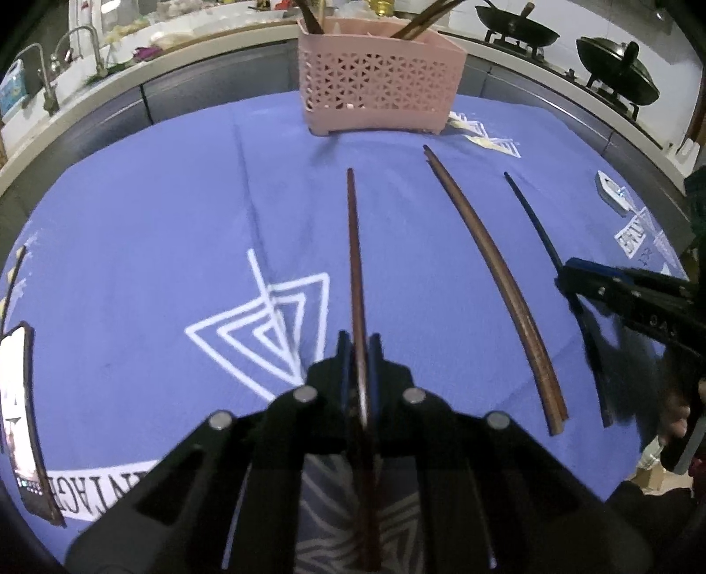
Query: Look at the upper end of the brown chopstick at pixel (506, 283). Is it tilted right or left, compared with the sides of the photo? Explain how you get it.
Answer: Ends: upper (422, 146); lower (561, 432)
Result: Left
